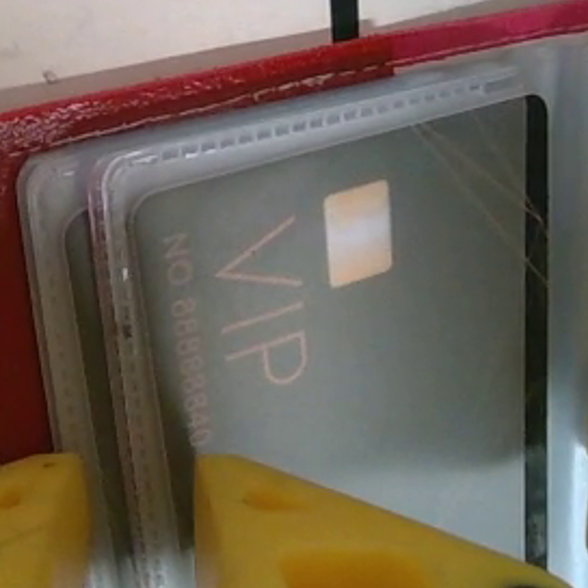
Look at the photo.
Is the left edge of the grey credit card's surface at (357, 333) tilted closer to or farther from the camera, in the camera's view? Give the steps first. Normal (right, down, forward): [0.55, 0.29, -0.78]
Result: closer to the camera
